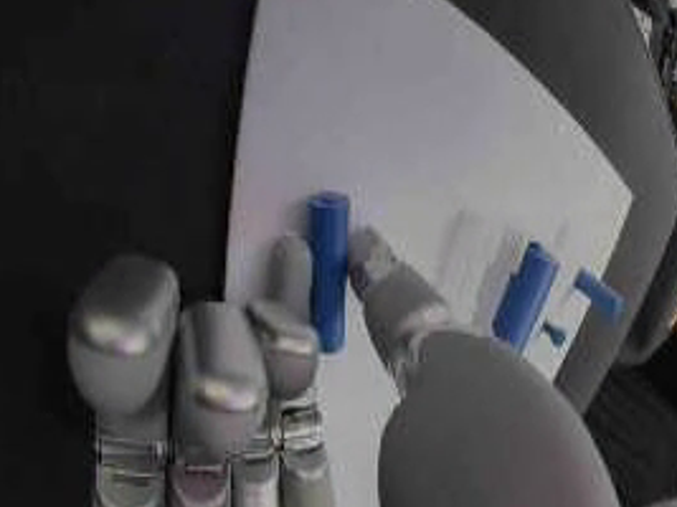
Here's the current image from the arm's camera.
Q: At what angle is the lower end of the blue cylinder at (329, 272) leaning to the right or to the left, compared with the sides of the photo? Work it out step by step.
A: Ends: lower (332, 351); upper (326, 193)
Result: 2 degrees right.
